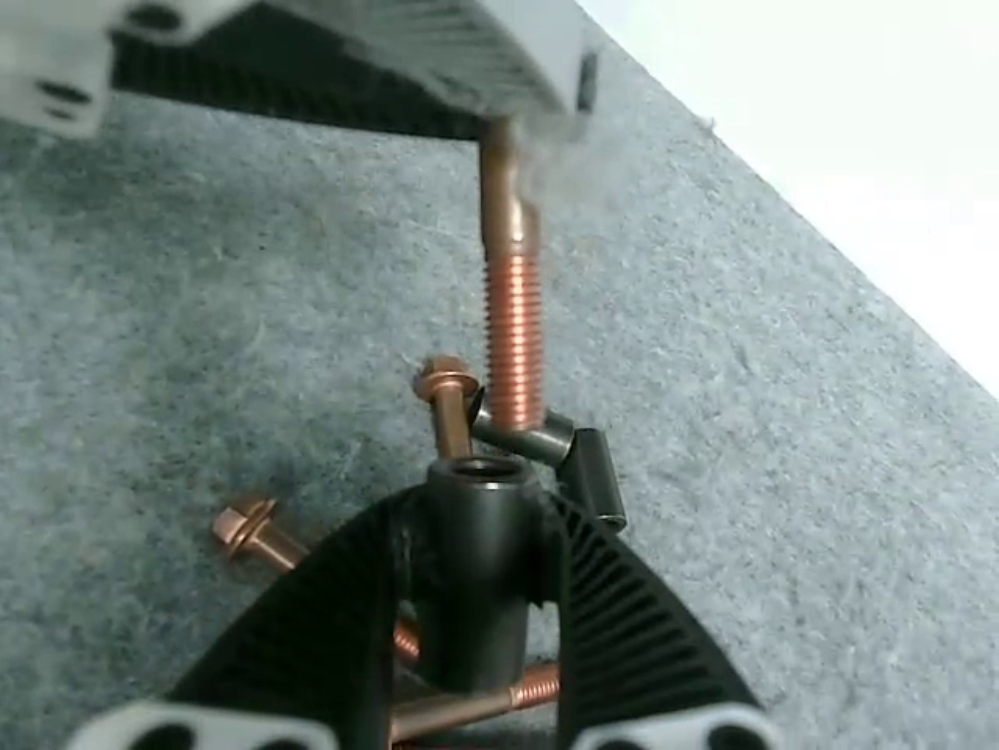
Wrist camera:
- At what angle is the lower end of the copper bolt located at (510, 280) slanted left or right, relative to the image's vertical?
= 5 deg right
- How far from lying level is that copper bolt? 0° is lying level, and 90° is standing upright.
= 35 deg
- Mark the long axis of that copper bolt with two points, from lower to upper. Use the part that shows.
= (522, 429) and (497, 121)
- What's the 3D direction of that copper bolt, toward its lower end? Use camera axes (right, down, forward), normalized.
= [0.08, 0.99, 0.05]
